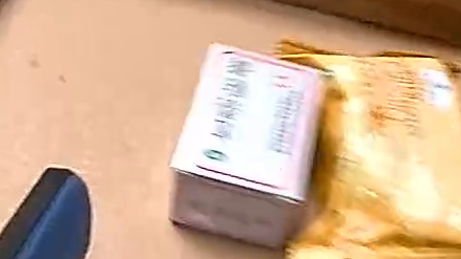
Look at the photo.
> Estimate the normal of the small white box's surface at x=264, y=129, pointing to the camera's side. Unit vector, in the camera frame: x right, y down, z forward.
x=0.11, y=-0.50, z=-0.86
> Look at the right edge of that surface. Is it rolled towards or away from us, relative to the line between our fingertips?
away from us
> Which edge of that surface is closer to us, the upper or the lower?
the lower edge
